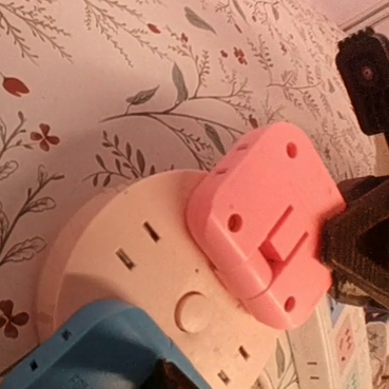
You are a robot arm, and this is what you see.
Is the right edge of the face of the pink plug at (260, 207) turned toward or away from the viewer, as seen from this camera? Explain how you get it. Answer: Normal (right, down, forward): x=0.47, y=-0.06, z=-0.88
Result: away
